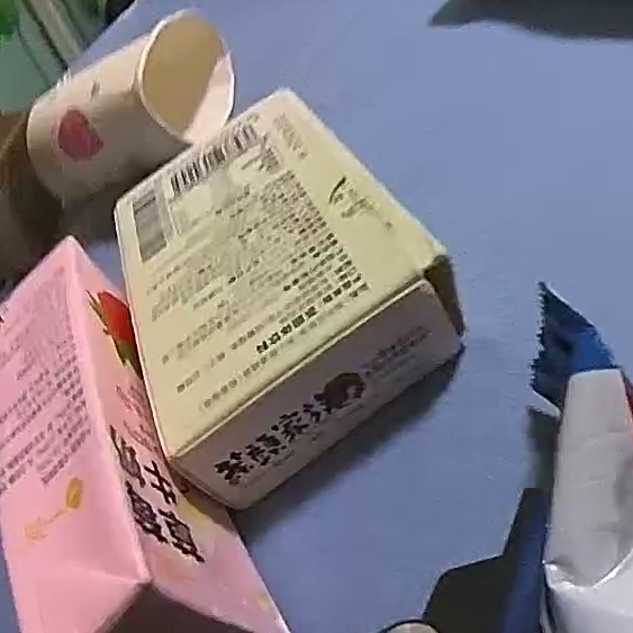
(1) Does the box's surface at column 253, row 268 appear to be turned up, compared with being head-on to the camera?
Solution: Yes.
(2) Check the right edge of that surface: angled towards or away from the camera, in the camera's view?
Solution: Towards.
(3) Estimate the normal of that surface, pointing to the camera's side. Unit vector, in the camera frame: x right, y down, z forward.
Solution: [-0.45, -0.58, -0.68]
